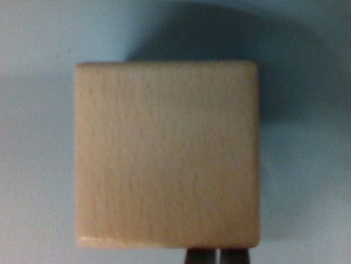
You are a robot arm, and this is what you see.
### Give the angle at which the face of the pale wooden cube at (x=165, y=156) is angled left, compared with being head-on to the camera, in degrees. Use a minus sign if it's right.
9

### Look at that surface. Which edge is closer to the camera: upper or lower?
Upper.

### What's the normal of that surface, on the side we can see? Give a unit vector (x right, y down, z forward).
[-0.14, 0.12, -0.98]

